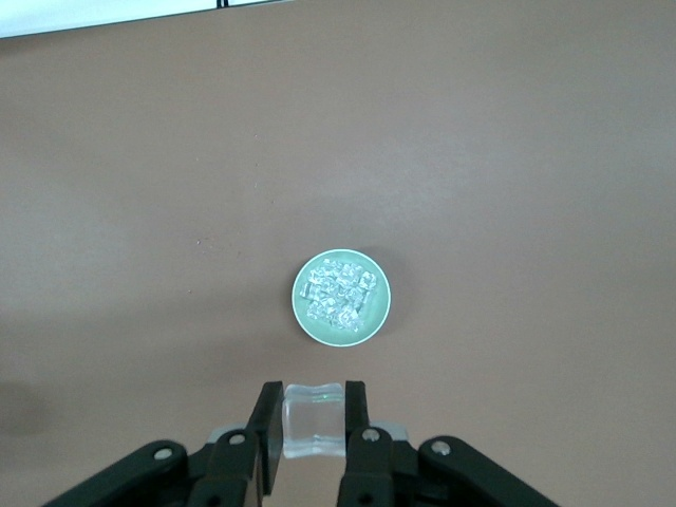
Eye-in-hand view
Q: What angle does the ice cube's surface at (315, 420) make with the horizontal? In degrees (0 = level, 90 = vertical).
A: 7°
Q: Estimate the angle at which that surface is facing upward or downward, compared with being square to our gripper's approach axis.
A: Upward by 10°
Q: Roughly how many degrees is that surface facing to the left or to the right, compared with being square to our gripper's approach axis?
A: To the right by 1°
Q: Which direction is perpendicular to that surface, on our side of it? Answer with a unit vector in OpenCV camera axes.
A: x=0.03, y=-0.07, z=-1.00
